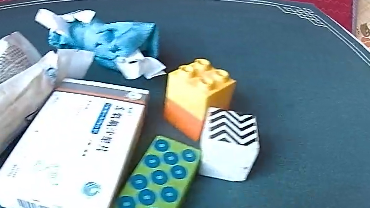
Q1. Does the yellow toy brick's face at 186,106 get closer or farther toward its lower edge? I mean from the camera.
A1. farther

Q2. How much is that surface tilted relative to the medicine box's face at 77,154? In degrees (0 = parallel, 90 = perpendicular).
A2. 88 degrees

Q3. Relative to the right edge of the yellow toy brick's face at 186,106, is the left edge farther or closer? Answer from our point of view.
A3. farther

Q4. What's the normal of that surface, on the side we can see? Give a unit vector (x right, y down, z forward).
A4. (-0.63, 0.38, -0.68)

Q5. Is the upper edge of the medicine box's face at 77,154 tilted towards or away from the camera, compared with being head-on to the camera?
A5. away

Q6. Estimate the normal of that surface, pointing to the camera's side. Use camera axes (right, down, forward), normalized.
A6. (0.15, -0.77, -0.62)

